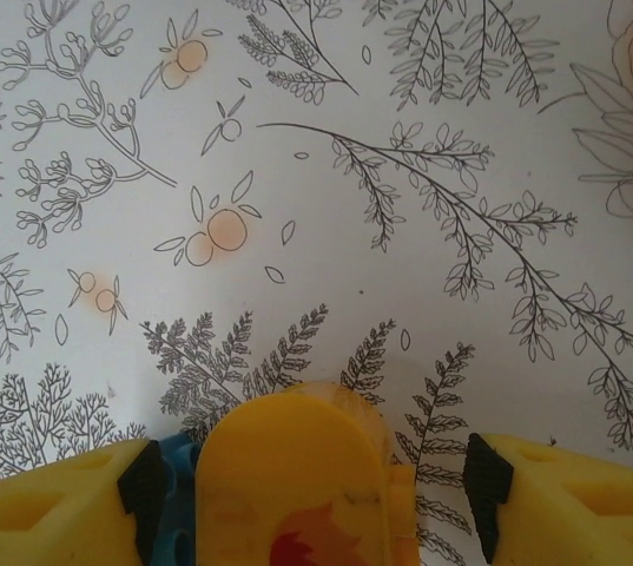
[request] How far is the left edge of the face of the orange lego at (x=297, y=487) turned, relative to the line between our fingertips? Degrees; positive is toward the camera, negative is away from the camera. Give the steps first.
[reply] Normal (right, down, forward): [-0.20, -0.13, -0.97]
Line between the fingertips: [1.00, -0.02, 0.02]
Result: -12
